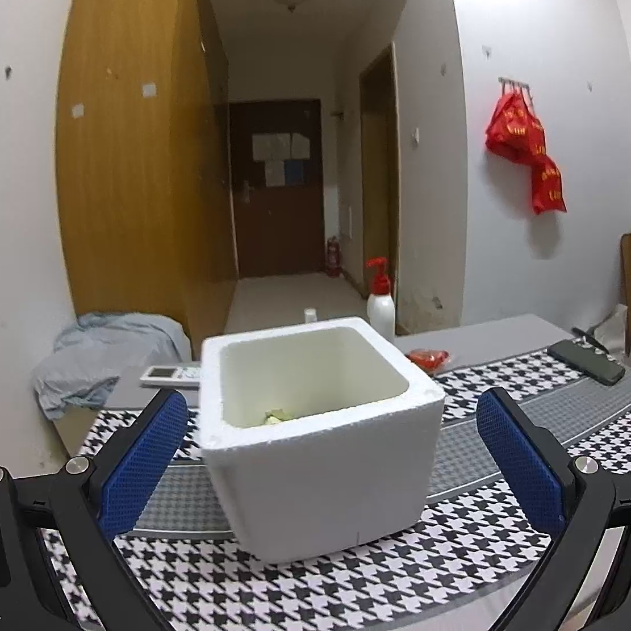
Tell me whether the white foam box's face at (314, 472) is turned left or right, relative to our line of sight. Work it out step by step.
Normal (right, down, forward): x=0.27, y=0.32, z=-0.91
Result: right
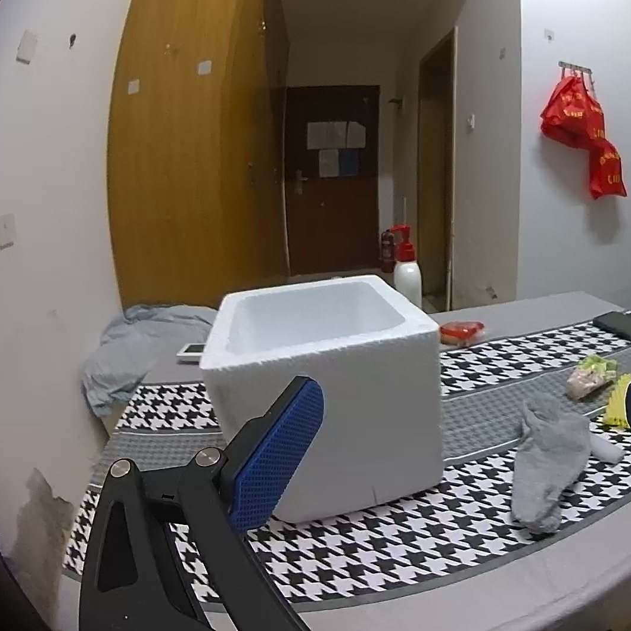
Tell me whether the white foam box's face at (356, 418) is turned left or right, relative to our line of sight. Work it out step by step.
Normal (right, down, forward): x=0.12, y=0.32, z=-0.94
Result: right
